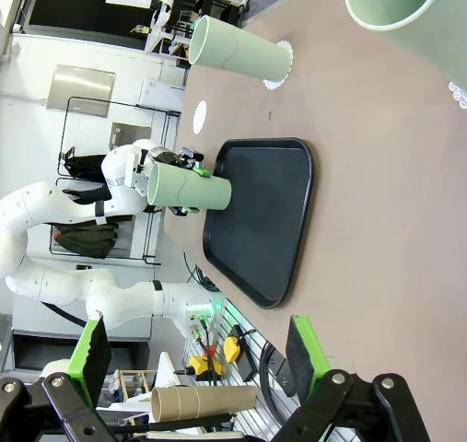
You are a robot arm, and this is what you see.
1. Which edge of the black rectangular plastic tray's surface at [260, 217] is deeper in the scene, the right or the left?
Left.
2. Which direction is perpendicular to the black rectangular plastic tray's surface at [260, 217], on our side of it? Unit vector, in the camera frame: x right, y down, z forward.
[-0.89, -0.11, -0.45]
